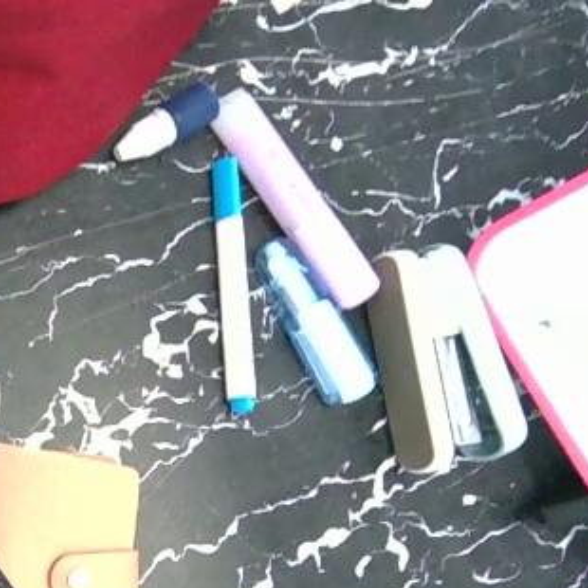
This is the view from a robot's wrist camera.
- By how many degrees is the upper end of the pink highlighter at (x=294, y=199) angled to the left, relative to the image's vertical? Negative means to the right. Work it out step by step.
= Ends: upper (x=222, y=98); lower (x=366, y=301)
Result: 35
